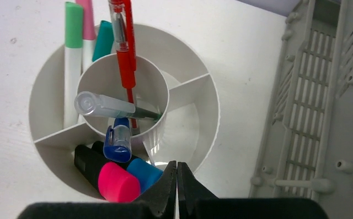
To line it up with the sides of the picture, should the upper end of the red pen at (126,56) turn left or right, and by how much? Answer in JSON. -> {"turn": "right", "degrees": 5}
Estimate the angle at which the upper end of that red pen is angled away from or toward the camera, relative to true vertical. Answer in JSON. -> {"direction": "away", "degrees": 37}
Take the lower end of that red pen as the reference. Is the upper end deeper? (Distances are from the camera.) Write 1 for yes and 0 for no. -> 0
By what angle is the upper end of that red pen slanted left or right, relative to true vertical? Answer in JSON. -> {"direction": "right", "degrees": 9}
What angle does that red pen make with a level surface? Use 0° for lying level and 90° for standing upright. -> 53 degrees
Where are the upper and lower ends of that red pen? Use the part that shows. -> (120,0) and (130,104)
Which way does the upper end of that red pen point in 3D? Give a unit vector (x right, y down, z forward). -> [0.06, -0.82, -0.57]
